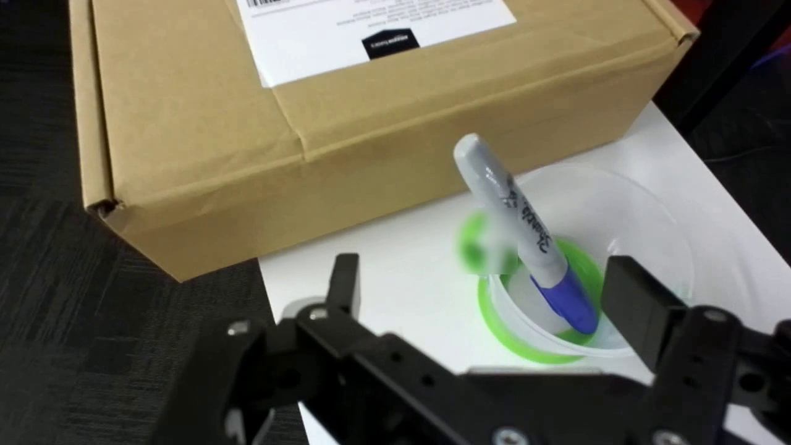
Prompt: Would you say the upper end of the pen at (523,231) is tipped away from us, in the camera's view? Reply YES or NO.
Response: NO

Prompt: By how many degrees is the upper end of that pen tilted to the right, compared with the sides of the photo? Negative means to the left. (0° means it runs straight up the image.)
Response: -34

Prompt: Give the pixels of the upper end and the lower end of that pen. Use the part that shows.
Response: (461,138) and (591,332)

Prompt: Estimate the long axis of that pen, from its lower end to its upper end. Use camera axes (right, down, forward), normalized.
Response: (-0.57, -0.65, -0.50)

